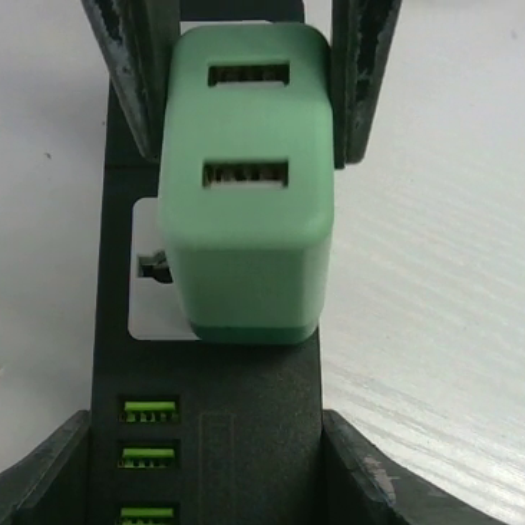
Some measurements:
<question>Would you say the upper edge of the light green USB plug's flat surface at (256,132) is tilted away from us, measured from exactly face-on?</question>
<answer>Yes.</answer>
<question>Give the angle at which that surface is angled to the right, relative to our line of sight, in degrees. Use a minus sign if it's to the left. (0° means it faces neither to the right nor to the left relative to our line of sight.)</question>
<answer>-1</answer>
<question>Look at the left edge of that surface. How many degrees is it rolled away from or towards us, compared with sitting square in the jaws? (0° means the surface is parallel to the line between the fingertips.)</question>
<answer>Away by 4°.</answer>
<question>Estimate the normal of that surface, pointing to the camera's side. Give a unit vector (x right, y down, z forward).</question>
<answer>x=0.01, y=-0.37, z=-0.93</answer>
